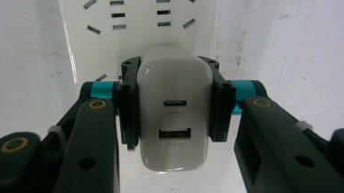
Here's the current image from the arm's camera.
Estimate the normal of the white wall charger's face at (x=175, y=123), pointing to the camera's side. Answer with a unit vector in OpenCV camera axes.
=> (0.13, 0.38, -0.91)
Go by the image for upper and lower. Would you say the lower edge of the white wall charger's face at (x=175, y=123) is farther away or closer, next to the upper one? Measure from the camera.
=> farther away
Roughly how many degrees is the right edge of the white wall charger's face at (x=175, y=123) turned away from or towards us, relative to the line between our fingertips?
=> away by 2°
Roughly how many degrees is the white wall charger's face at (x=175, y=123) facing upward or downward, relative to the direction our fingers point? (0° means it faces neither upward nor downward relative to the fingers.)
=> down by 1°
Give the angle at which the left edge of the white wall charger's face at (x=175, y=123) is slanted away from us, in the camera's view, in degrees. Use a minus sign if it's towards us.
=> -9
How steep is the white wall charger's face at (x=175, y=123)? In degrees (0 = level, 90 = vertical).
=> 3°
